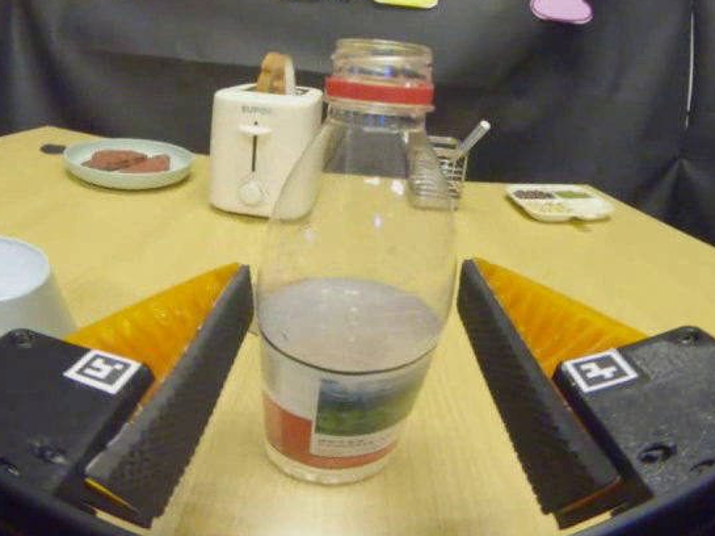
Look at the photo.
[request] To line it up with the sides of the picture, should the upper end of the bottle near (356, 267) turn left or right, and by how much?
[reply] turn it 7 degrees left
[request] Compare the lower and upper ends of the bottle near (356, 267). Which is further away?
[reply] lower
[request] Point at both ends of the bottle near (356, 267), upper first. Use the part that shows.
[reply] (380, 40) and (328, 483)
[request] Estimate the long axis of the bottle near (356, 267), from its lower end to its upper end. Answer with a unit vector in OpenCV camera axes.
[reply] x=0.09, y=-0.95, z=-0.31
